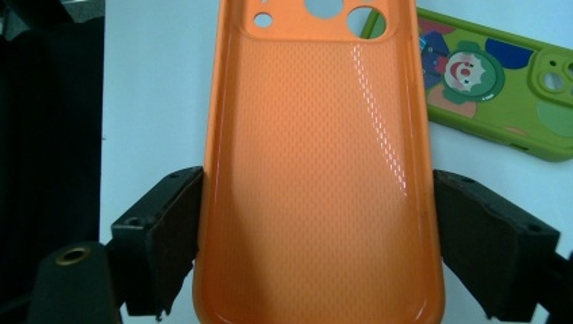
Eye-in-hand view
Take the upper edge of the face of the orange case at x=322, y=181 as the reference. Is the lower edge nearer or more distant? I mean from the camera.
nearer
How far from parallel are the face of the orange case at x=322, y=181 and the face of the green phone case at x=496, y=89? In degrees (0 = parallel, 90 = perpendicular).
4°
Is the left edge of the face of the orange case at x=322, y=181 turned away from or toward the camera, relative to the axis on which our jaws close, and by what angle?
1° toward
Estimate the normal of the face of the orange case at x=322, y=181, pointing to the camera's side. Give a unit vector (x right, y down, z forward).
[0.02, -0.27, -0.96]
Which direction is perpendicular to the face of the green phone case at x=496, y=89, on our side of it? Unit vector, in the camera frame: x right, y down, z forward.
[-0.05, -0.28, -0.96]
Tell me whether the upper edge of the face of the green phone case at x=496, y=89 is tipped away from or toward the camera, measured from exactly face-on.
away
